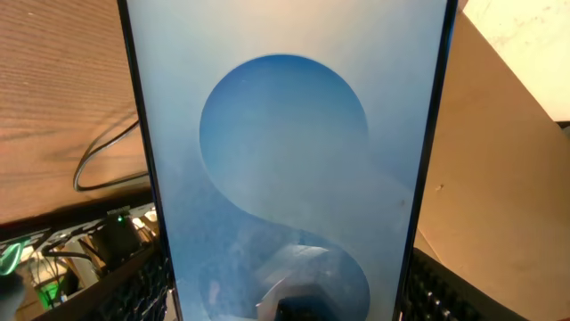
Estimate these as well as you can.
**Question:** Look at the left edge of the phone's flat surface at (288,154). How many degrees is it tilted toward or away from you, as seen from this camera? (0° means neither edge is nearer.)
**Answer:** 1 degree away from me

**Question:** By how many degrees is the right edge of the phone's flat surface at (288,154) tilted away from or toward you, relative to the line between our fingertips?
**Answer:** 1 degree toward me

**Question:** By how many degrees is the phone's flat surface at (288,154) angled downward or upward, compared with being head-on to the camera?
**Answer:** 18 degrees downward

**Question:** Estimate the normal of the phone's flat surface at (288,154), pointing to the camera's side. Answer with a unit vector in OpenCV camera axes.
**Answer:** x=-0.03, y=0.33, z=-0.94

